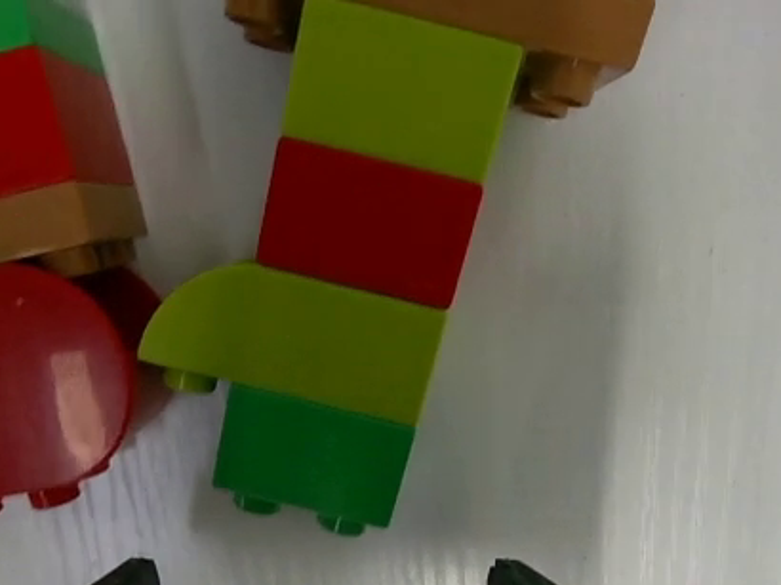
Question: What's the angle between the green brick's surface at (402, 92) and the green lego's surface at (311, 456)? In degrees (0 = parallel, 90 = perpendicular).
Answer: 0°

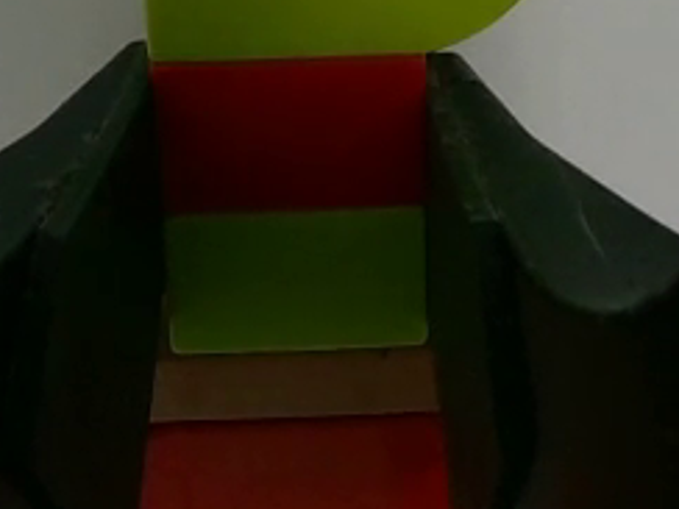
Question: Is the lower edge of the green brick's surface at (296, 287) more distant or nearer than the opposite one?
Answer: More distant

